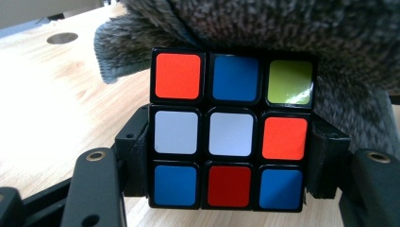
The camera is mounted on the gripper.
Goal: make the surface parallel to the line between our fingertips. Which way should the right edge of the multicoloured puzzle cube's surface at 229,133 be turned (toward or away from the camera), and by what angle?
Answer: Turn it 2° away from the camera.
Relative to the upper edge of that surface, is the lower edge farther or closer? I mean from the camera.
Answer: Farther.
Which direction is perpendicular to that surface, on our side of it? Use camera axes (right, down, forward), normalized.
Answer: x=-0.03, y=0.08, z=-1.00
